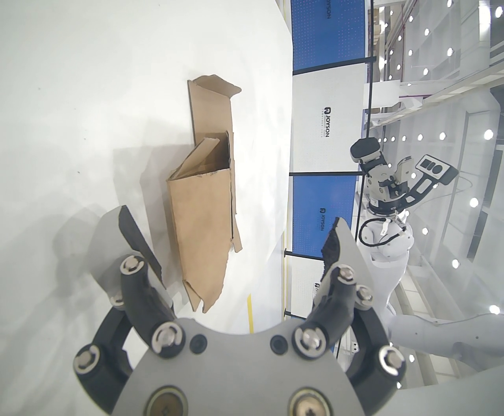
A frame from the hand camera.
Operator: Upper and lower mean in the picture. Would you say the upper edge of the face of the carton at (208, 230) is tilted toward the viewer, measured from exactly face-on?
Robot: Yep.
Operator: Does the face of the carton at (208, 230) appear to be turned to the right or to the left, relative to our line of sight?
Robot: Right.
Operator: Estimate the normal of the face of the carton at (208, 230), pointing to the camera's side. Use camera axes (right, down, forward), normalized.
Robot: x=0.91, y=0.14, z=-0.39
